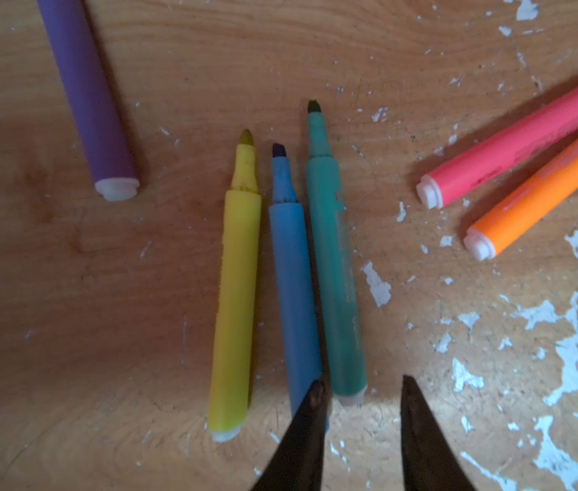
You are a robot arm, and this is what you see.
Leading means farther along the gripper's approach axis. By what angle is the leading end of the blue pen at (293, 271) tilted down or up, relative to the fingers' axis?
61° up
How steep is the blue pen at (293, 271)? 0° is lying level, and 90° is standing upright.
1°
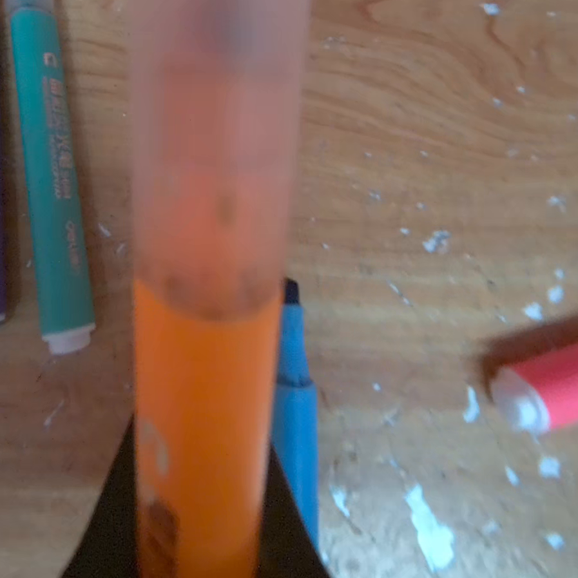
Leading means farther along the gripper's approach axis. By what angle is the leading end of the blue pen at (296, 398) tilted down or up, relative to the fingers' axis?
48° up
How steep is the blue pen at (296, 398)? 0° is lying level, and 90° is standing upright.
5°
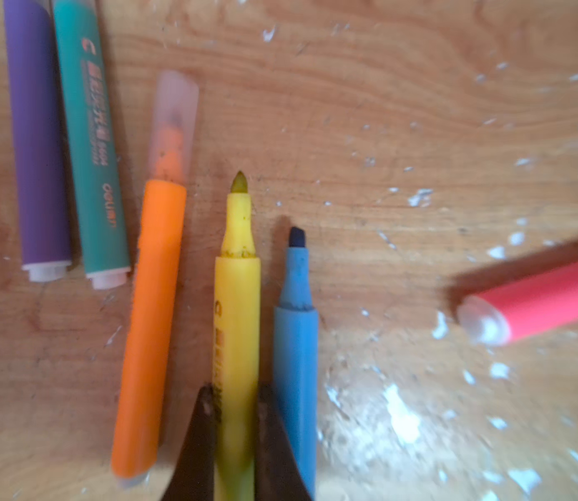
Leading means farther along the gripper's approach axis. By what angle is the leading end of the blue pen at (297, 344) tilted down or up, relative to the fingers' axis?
58° up
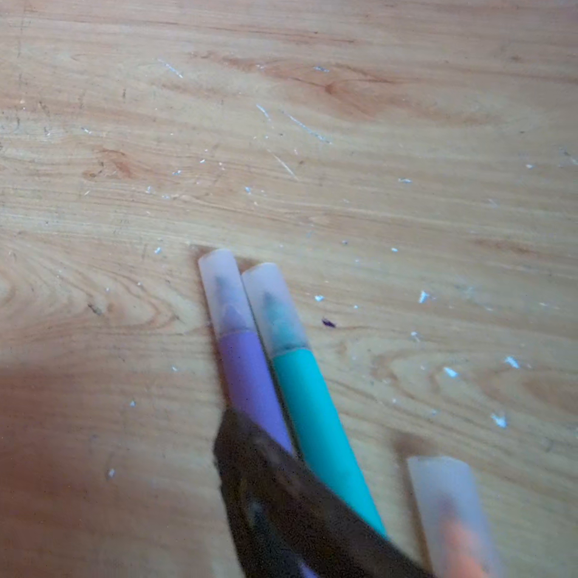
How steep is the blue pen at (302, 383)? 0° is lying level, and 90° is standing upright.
3°
